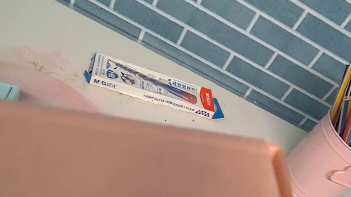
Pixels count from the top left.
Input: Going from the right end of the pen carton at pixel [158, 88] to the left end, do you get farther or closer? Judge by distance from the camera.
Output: closer
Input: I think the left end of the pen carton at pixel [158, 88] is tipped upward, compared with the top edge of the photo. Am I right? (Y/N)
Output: Y
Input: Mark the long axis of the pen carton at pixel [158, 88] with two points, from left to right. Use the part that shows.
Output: [87, 65] and [225, 110]
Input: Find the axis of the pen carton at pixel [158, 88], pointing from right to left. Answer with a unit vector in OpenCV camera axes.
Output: (-0.92, -0.28, -0.27)
